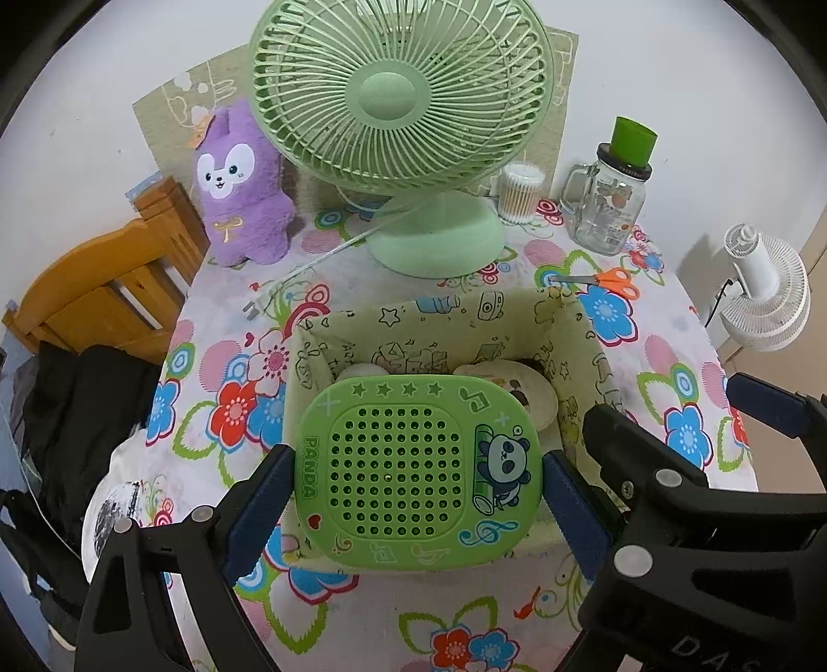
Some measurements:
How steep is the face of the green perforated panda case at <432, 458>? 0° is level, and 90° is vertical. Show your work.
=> Normal (right, down, forward): (-0.02, -0.46, -0.89)
Up: (-0.05, -0.56, -0.83)
Result: 7 degrees.
